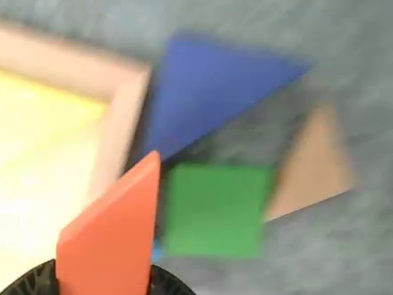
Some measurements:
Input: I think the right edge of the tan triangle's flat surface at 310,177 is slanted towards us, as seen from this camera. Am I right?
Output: no
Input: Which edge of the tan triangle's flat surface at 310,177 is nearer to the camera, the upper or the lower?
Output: the upper edge
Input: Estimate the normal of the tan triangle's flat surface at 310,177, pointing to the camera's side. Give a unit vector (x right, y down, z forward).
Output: [0.27, 0.17, -0.95]
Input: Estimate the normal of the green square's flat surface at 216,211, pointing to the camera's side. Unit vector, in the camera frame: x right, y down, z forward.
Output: [0.19, 0.17, -0.97]
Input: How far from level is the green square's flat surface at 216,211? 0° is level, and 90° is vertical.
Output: 2 degrees
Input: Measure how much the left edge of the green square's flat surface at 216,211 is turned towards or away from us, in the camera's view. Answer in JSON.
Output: {"direction": "towards", "degrees": 14}
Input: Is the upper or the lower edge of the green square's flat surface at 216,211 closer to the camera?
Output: the upper edge
